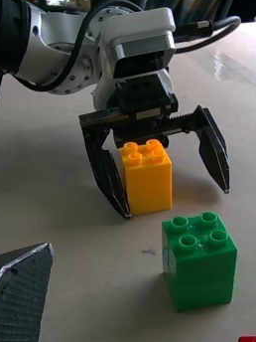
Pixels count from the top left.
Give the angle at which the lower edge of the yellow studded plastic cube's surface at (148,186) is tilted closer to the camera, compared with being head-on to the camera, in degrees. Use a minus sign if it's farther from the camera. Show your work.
Normal (right, down, forward): [0.08, 0.44, -0.89]
Result: -29
